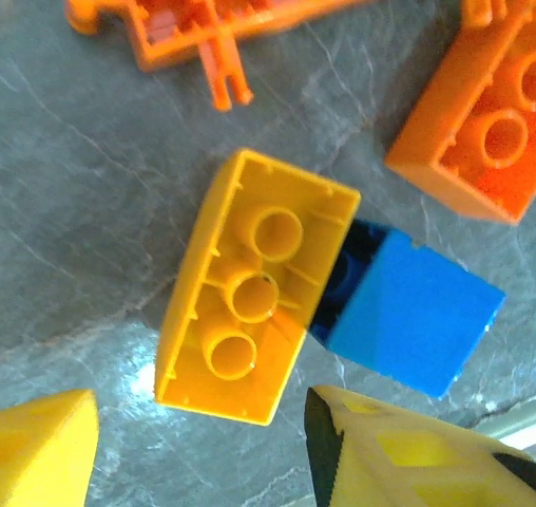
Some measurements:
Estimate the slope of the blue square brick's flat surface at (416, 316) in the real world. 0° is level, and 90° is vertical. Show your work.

Normal (right, down, forward): (0.33, 0.25, -0.91)
Up: (0.34, 0.22, -0.91)
Result: 2°

